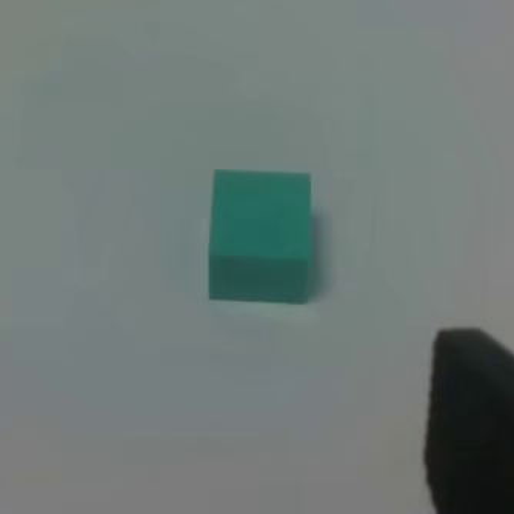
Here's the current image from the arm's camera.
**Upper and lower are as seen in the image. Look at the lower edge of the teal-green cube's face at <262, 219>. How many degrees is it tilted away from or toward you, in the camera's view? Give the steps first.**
Normal (right, down, forward): [0.07, -0.51, -0.86]
Result: 33 deg toward me

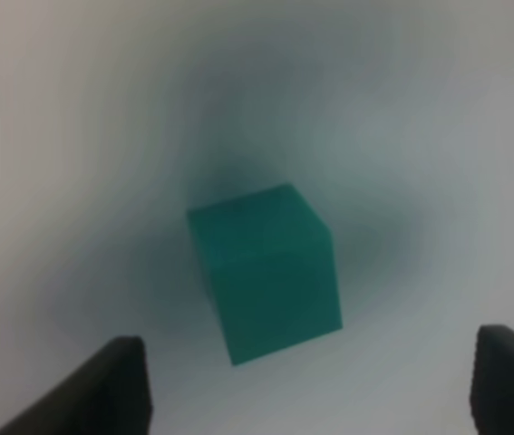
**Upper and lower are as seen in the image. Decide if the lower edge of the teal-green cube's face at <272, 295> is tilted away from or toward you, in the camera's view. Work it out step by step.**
Normal (right, down, forward): [0.32, 0.41, -0.85]
Result: away from me

